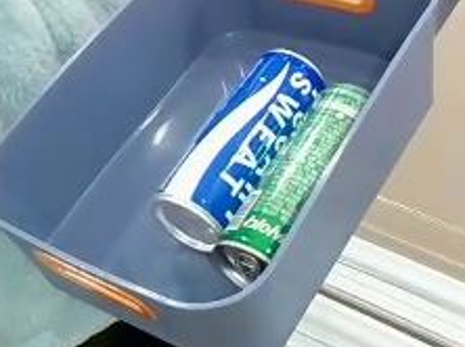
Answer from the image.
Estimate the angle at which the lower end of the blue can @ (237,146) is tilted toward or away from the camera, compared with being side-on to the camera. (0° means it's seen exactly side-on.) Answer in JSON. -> {"direction": "toward", "degrees": 30}
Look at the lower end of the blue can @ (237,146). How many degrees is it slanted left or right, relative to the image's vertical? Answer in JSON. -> {"direction": "left", "degrees": 35}
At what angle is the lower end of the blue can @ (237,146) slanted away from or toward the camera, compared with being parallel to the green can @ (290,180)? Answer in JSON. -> {"direction": "away", "degrees": 4}
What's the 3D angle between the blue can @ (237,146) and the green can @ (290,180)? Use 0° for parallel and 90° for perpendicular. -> 4 degrees
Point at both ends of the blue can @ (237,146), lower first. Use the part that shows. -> (175,237) and (301,56)
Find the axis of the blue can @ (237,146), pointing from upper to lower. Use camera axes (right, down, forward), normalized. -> [-0.50, 0.73, -0.46]
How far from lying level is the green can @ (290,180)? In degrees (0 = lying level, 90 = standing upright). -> 2 degrees
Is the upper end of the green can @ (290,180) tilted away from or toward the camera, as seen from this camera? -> away
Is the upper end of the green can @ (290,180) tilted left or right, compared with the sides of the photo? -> right
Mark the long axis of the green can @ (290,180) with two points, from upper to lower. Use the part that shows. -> (354,83) and (226,276)
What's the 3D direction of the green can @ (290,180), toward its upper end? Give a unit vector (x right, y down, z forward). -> [0.49, -0.70, 0.52]
